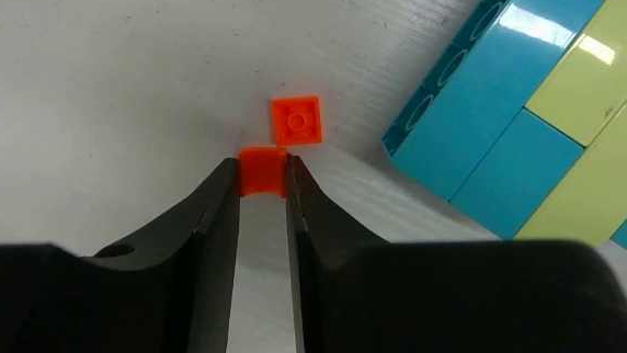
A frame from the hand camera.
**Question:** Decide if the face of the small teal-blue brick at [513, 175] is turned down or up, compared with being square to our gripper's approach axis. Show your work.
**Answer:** Normal (right, down, forward): x=-0.07, y=0.27, z=-0.96
Fingers: x=-0.05, y=-0.85, z=0.52
Result: up

